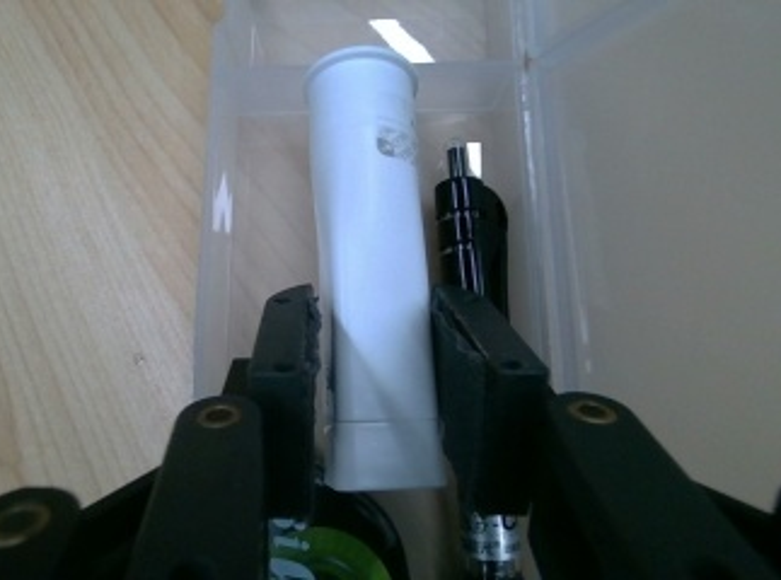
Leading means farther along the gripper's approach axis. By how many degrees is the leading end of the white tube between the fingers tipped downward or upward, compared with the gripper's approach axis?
up by 61°
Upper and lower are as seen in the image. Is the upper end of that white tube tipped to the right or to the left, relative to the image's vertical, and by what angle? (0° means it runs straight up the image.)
left by 4°
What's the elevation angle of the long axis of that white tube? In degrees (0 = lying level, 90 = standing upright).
0°
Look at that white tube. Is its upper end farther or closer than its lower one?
farther
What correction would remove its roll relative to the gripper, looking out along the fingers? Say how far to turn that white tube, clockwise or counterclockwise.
turn it CW by 3°
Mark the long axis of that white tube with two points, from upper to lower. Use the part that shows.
(361, 47) and (389, 489)
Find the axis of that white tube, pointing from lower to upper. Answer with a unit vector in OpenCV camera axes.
x=-0.06, y=-0.98, z=0.18
